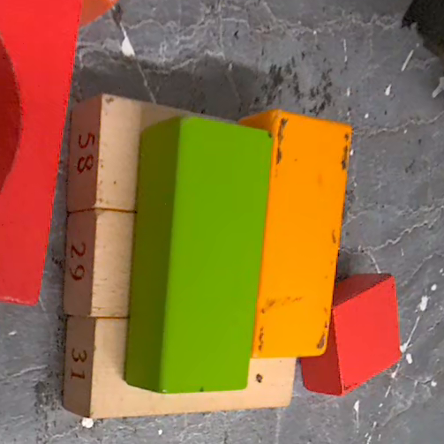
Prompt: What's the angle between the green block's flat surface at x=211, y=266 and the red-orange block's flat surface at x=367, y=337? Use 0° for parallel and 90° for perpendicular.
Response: 1°

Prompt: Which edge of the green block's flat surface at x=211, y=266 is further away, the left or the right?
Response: Right

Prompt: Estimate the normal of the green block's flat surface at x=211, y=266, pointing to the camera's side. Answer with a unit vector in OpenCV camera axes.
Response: x=0.69, y=-0.04, z=-0.73

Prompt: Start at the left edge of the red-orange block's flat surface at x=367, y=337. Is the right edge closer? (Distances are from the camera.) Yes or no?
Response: No

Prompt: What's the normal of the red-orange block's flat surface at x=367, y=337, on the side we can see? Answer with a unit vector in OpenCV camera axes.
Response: x=0.70, y=-0.05, z=-0.72

